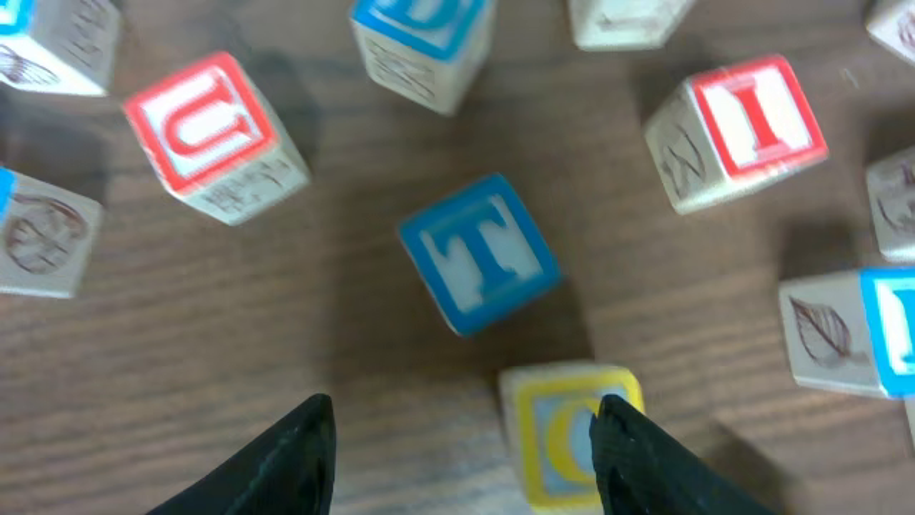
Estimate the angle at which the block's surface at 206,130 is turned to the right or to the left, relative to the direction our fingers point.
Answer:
Right by 3 deg
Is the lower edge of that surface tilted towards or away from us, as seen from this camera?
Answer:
Towards
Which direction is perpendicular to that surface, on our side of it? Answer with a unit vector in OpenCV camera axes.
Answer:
[0.04, -0.17, -0.98]
